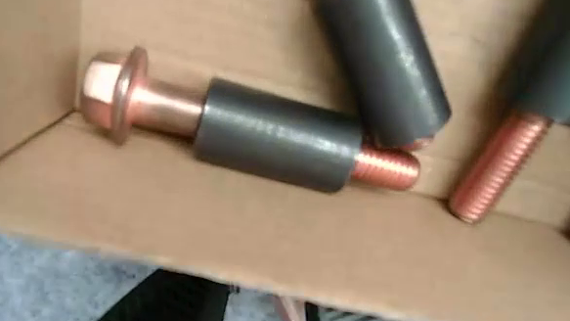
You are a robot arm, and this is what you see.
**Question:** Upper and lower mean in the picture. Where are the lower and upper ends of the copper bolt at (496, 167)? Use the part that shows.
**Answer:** (457, 217) and (537, 113)

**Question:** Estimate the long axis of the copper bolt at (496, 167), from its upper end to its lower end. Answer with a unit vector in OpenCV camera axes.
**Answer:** [-0.45, 0.83, 0.34]

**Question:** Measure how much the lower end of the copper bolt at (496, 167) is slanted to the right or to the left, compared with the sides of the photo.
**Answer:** to the left by 38 deg

